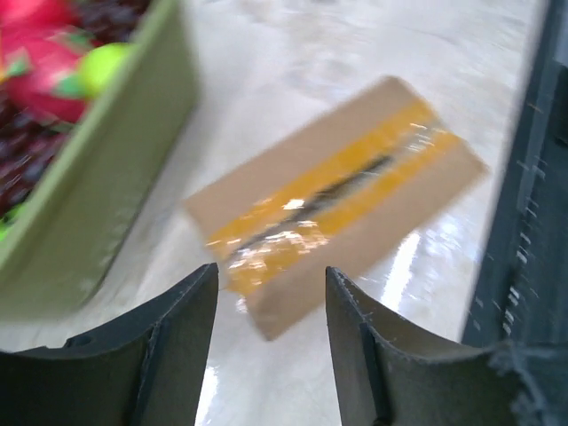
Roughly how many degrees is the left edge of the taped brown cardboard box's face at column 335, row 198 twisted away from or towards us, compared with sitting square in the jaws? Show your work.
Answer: Normal (right, down, forward): (0.00, -0.34, -0.94)
Line between the fingertips: (1.00, 0.00, 0.00)
Result: 0 degrees
